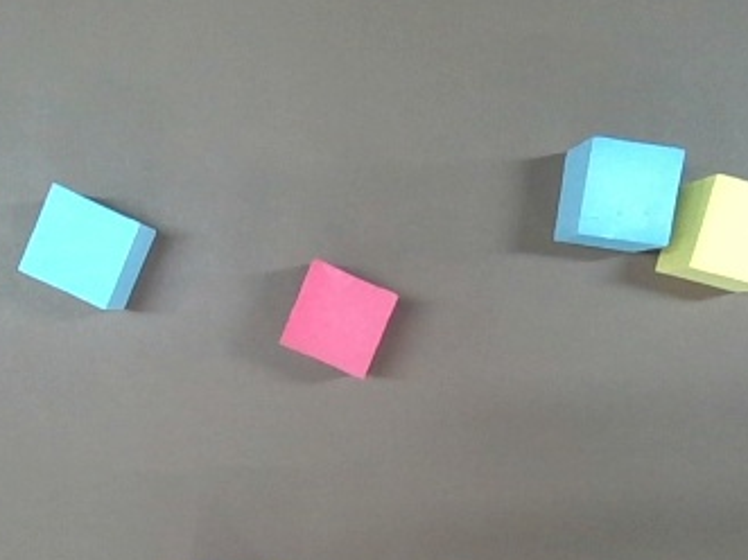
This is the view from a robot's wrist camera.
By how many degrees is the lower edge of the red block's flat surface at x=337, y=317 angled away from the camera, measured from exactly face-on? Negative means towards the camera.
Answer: 0
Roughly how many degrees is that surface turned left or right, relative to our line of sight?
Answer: 2° right
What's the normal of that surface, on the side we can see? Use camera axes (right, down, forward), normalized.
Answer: (0.07, -0.05, -1.00)
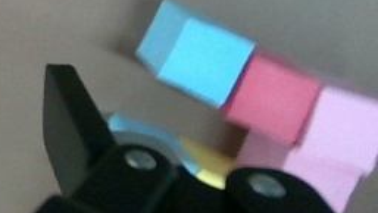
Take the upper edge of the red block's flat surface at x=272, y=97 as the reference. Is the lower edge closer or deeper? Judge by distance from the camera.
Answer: Deeper
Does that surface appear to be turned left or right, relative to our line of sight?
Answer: Right
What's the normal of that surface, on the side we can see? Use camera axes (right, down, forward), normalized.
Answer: (0.27, 0.37, -0.89)
